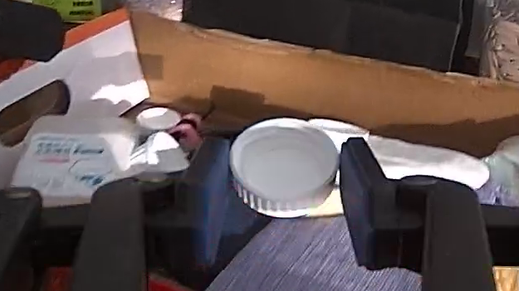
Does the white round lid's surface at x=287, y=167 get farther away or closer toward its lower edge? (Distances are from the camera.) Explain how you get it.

Normal (right, down, forward): [-0.12, -0.59, -0.80]
Result: closer

